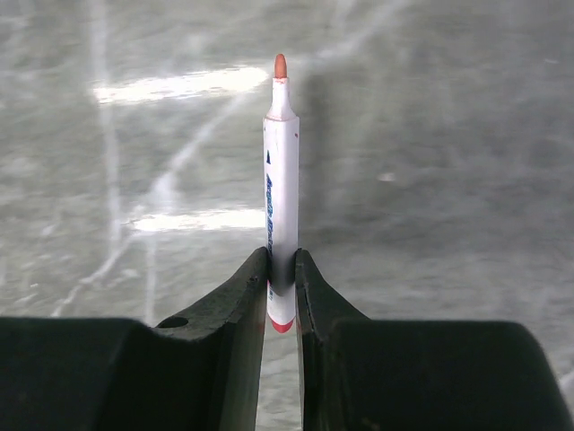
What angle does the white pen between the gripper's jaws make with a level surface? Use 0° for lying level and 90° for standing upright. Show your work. Ends: upper (281, 54); lower (283, 332)
Axis, lower to upper (right, down, forward): (0.00, -0.93, -0.37)
Up: (-0.17, 0.38, -0.91)
Result: 1 deg.
